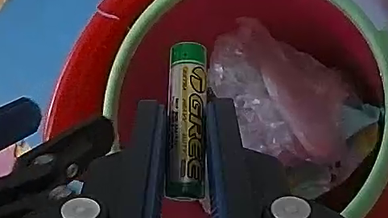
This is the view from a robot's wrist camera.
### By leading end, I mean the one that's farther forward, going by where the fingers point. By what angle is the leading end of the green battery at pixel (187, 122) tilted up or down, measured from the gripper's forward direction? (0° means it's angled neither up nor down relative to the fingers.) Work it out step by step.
Ends: upper (189, 42); lower (186, 201)
Axis, lower to upper (right, down, forward): [0.01, -0.91, 0.41]
Fingers: [-0.01, -0.48, 0.87]
Result: 37° up.

